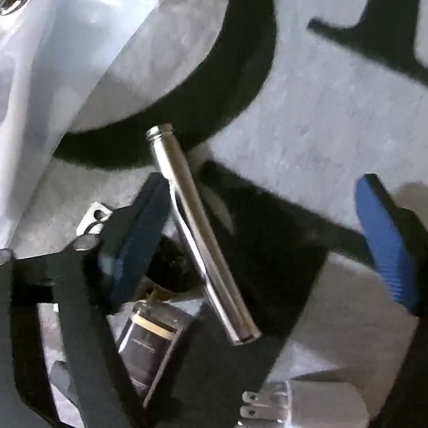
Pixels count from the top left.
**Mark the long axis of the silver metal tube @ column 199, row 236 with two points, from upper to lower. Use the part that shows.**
column 159, row 124 and column 248, row 343

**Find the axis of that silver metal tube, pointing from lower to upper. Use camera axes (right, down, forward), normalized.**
(-0.36, -0.91, 0.20)

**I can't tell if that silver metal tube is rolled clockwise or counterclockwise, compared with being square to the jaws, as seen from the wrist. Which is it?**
Counterclockwise.

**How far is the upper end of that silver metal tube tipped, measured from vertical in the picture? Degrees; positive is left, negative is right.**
22

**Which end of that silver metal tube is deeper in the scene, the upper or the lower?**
The upper end.

